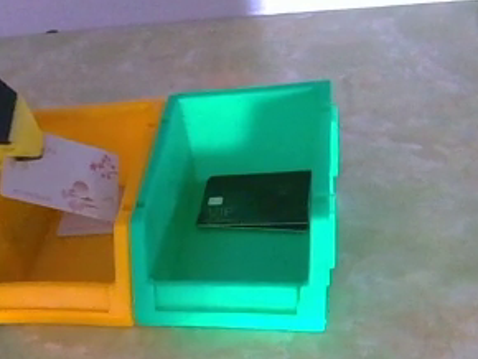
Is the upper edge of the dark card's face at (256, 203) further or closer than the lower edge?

Further

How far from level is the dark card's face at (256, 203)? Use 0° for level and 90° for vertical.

2 deg

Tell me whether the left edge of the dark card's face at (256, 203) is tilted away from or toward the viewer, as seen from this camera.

Away

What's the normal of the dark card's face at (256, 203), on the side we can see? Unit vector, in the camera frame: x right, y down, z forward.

x=-0.12, y=-0.74, z=-0.66

